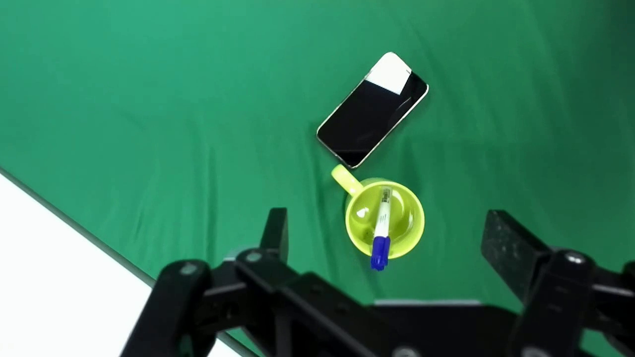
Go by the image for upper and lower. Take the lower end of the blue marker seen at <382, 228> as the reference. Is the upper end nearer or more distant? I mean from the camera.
More distant
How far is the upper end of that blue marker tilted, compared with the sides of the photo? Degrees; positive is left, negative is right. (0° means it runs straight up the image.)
-6
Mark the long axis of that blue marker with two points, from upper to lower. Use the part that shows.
<386, 186> and <378, 270>
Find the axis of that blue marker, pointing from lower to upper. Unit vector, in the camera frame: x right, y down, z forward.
x=0.20, y=-0.63, z=0.75
